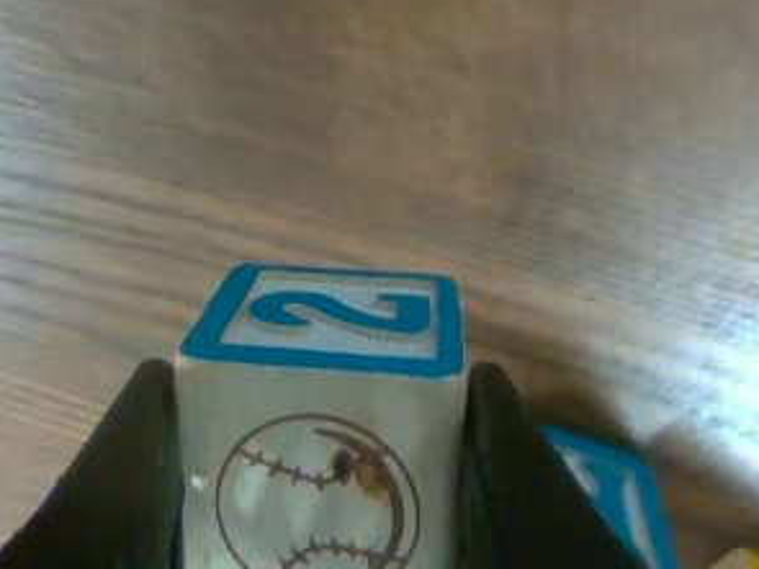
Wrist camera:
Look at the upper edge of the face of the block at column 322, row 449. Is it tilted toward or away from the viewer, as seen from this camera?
Toward.
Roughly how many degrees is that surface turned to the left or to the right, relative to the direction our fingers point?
Left by 7 degrees.
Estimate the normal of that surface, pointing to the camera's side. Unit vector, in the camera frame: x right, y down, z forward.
(-0.05, 0.38, -0.92)
